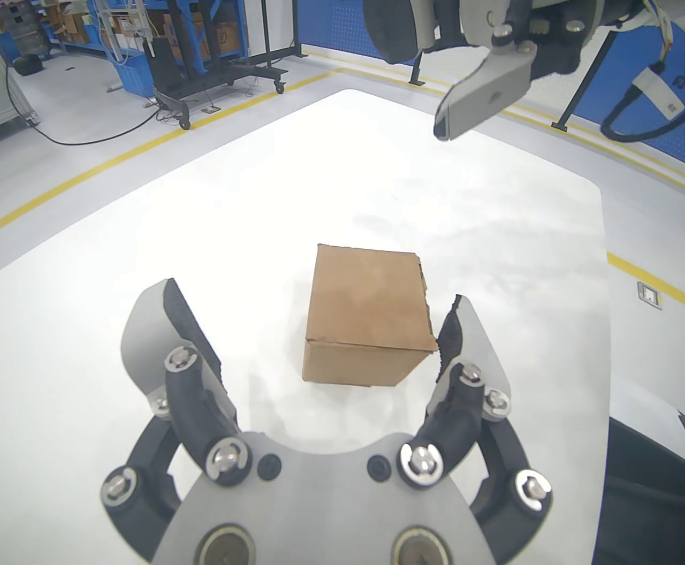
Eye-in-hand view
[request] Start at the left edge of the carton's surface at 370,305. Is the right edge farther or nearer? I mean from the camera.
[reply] farther
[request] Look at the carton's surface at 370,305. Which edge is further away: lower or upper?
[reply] upper
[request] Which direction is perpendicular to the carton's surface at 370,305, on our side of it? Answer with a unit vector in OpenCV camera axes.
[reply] (0.12, -0.60, -0.79)
